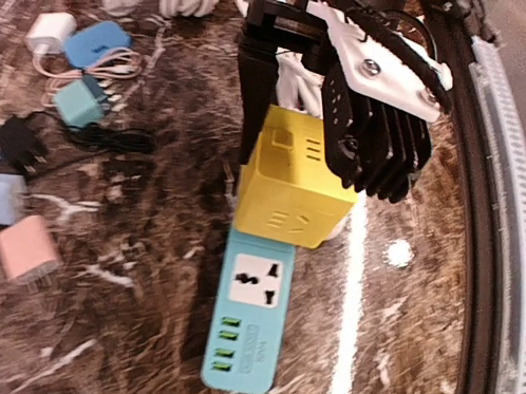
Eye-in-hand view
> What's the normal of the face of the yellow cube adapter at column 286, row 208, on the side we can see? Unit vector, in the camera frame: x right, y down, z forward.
x=-0.09, y=0.81, z=-0.58
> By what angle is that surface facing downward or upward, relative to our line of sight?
Down by 56°
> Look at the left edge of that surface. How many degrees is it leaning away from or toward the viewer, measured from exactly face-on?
Away by 6°
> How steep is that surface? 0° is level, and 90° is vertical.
78°
